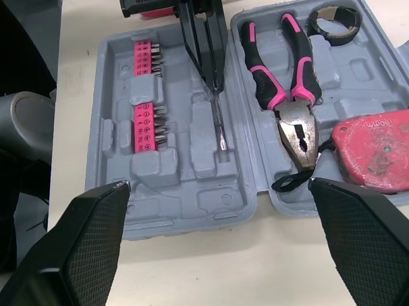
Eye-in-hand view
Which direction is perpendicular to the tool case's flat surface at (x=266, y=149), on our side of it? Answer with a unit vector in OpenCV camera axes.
[-0.10, -0.51, -0.85]
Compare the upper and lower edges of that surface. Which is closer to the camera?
The lower edge
